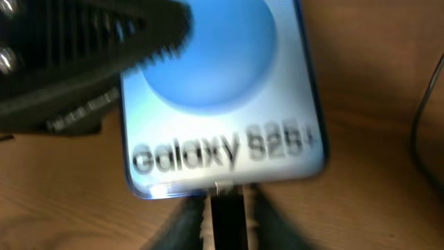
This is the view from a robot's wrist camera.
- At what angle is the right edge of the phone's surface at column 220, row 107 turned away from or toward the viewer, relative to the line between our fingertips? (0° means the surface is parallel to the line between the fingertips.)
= 8 degrees toward
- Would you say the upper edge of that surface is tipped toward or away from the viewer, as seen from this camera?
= away
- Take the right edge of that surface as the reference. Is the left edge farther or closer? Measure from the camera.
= farther
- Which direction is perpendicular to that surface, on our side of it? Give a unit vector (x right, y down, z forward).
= (-0.13, -0.07, -0.99)
